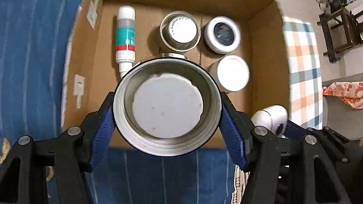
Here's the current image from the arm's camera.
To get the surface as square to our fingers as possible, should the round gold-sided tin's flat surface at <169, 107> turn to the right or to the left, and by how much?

Turn it left by 1°

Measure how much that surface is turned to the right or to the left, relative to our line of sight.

Right by 3°

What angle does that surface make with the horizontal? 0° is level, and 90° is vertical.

10°

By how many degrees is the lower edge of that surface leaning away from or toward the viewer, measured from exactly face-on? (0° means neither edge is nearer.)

Away by 6°

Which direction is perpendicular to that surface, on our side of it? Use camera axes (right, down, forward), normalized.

[0.12, 0.08, -0.99]

